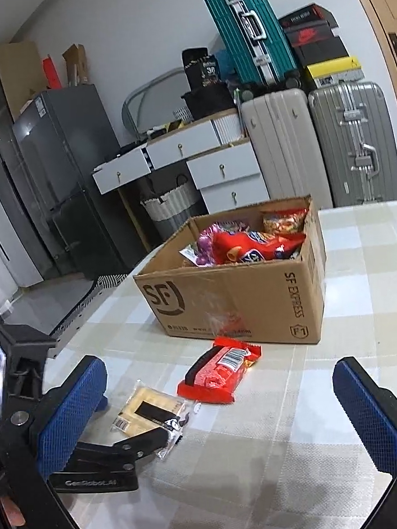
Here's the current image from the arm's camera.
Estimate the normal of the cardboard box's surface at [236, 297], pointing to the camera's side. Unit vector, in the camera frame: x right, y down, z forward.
x=-0.45, y=0.52, z=-0.73
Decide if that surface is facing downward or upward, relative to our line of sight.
Down.
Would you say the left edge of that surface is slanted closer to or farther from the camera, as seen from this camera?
Farther.
